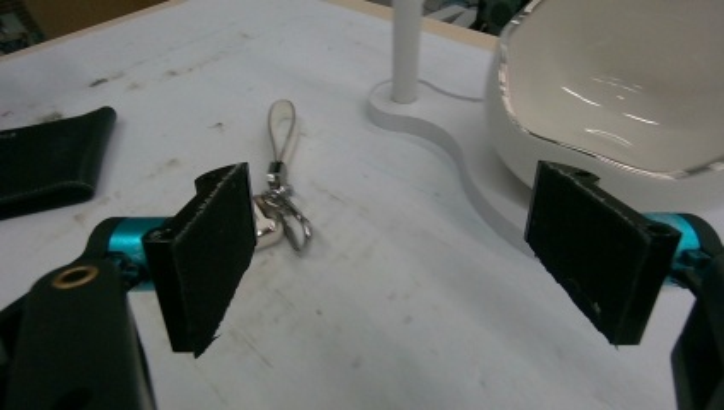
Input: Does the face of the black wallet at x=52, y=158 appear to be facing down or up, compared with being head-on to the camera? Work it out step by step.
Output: Normal (right, down, forward): (-0.07, -0.69, -0.72)
Result: Up
